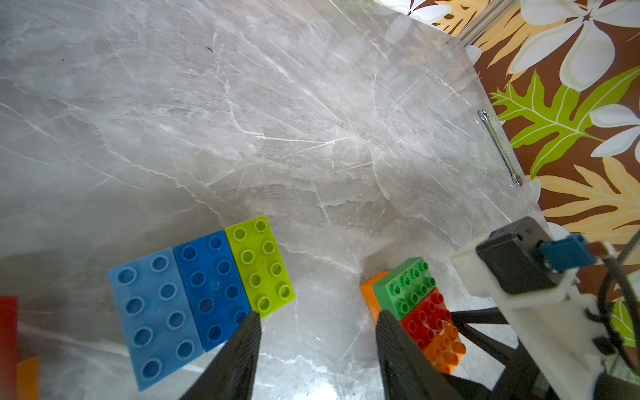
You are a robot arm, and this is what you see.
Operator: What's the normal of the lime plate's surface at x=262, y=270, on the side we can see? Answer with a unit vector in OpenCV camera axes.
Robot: x=0.42, y=-0.33, z=-0.85
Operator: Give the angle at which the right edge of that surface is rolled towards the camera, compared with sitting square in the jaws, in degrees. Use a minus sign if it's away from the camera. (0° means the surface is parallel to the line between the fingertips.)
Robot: -24
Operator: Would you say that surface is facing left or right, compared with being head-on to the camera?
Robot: right
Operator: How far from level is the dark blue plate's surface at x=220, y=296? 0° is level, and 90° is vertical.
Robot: 2°
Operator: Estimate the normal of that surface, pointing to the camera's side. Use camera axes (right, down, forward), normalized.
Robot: x=0.45, y=-0.35, z=-0.82
